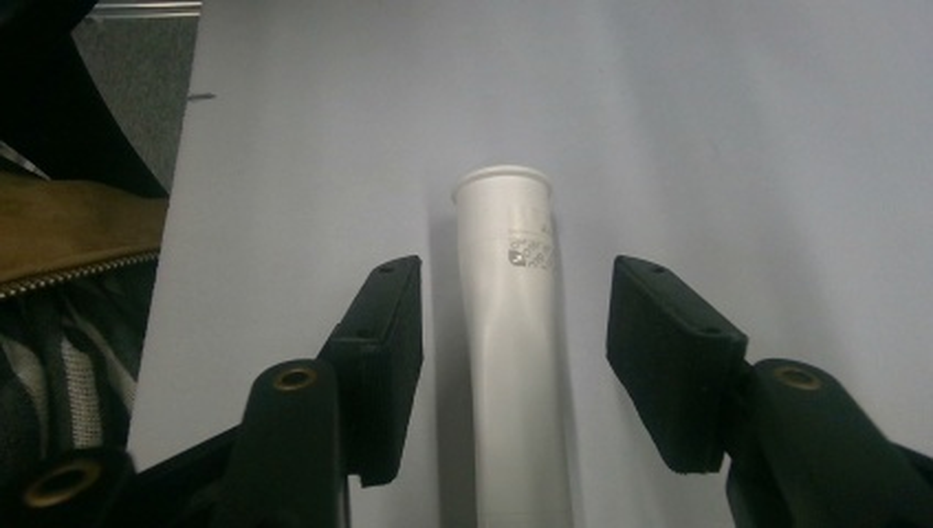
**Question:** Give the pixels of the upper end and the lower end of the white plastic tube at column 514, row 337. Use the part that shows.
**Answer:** column 504, row 166 and column 524, row 527

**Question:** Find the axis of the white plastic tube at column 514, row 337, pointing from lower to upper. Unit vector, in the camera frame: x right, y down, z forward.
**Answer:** (-0.03, -0.96, 0.27)

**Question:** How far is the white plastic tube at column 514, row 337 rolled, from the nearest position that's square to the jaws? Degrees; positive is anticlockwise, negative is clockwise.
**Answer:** 2

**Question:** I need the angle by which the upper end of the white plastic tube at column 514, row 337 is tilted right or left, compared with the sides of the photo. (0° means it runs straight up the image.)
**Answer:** 3 degrees left

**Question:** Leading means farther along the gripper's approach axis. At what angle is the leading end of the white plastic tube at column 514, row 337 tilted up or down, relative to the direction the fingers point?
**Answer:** 56 degrees up

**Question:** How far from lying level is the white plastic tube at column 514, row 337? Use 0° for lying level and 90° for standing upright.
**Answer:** 4 degrees

